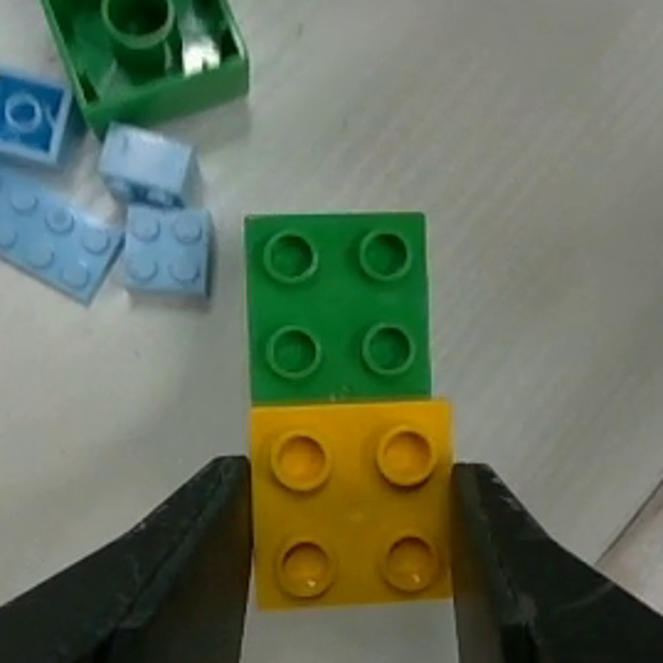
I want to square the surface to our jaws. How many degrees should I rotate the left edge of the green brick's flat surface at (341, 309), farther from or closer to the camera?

turn it farther from the camera by 6°

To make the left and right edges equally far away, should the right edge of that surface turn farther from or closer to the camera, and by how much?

turn it closer to the camera by 2°

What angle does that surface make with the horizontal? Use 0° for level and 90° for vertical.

2°

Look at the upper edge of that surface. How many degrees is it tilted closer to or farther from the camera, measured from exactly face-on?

farther from the camera by 8°

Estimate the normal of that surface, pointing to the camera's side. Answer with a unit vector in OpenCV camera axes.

x=0.03, y=-0.11, z=-0.99

